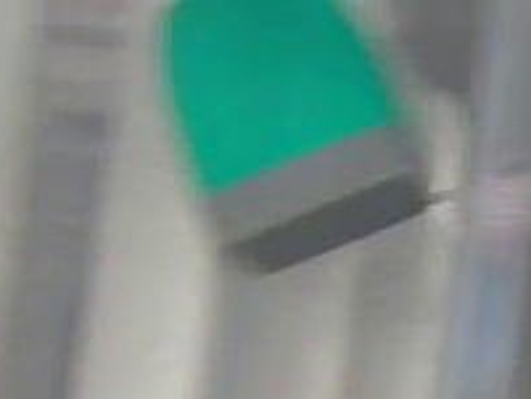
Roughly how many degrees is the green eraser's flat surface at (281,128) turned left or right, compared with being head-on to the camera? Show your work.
Normal (right, down, forward): x=-0.43, y=-0.30, z=-0.85
Result: 26° left

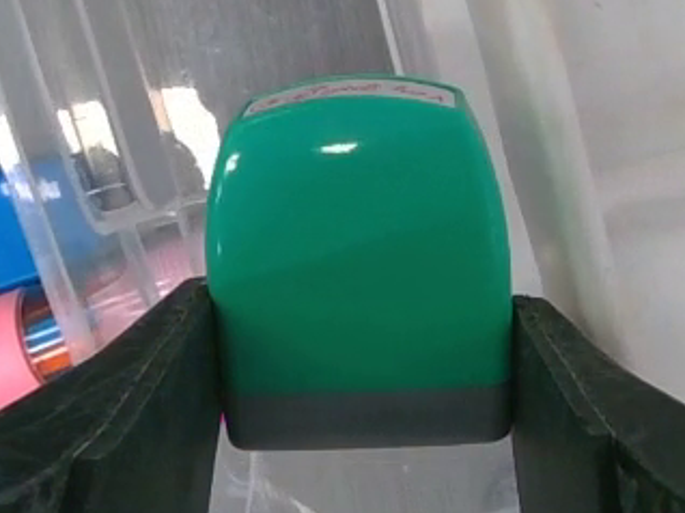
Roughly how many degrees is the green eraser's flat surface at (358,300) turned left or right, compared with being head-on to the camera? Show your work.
Normal (right, down, forward): x=-0.04, y=0.27, z=-0.96
Result: 2° left

